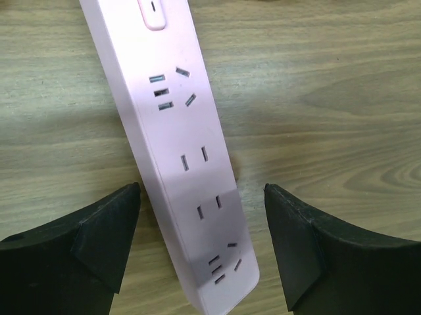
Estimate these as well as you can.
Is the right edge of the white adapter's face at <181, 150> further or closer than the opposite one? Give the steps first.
Normal (right, down, forward): (0.54, 0.04, -0.84)
Result: further
